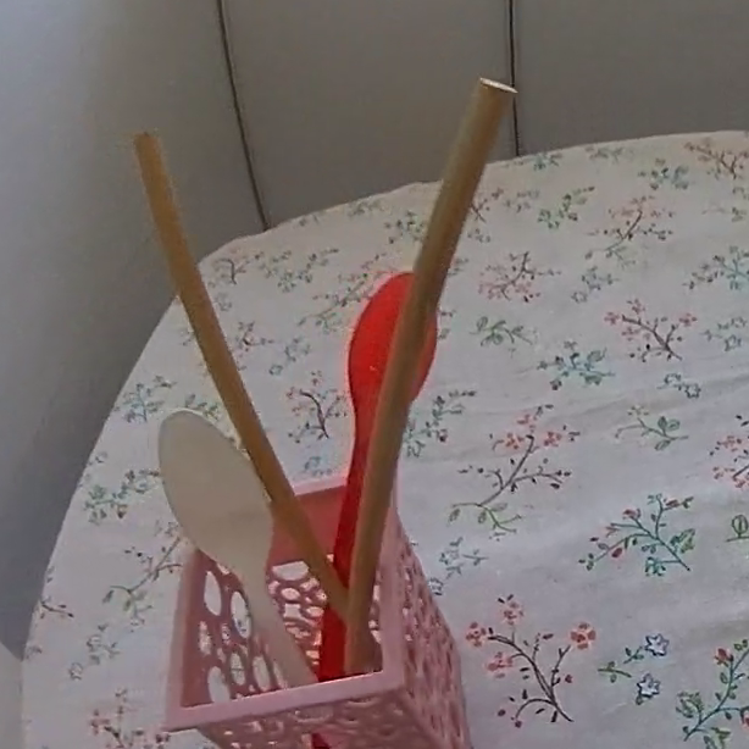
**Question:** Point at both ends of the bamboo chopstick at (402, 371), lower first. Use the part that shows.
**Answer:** (351, 672) and (499, 83)

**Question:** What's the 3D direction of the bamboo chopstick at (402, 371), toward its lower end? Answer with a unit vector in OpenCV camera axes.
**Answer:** x=-0.19, y=0.86, z=0.47

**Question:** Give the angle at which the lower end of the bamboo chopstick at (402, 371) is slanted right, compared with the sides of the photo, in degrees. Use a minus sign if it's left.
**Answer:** -14

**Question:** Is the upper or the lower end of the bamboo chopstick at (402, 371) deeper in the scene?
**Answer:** Lower

